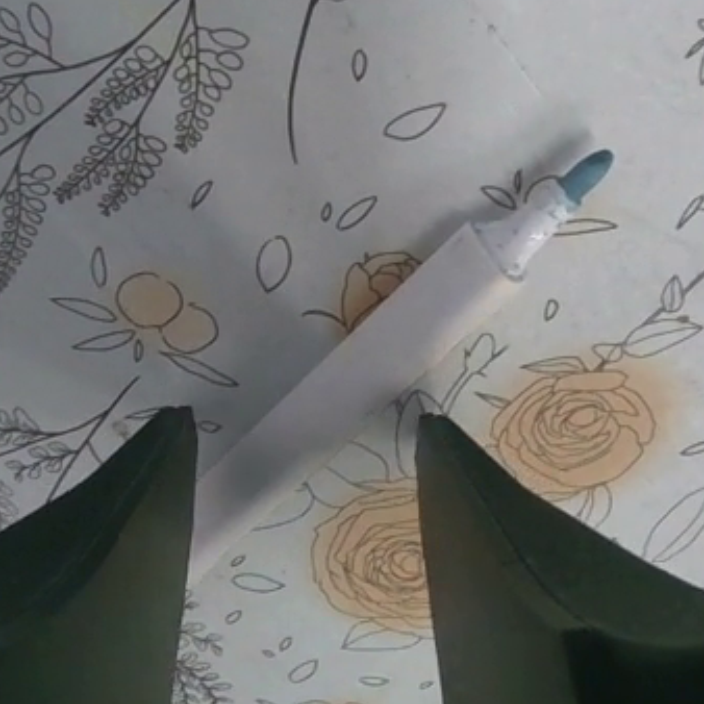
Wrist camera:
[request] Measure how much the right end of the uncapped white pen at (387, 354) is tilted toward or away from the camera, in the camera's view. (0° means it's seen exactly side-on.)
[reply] Toward by 29 degrees
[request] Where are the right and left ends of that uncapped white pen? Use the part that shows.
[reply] (610, 152) and (166, 554)
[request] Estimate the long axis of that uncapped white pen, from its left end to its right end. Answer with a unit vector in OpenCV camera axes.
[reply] (0.65, -0.60, -0.46)
